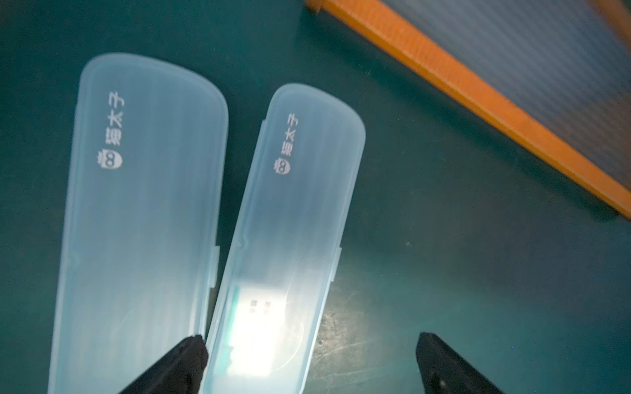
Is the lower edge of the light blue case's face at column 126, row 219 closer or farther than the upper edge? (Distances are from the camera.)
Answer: Farther.
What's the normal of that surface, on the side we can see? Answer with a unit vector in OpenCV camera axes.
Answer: x=0.35, y=0.08, z=-0.93
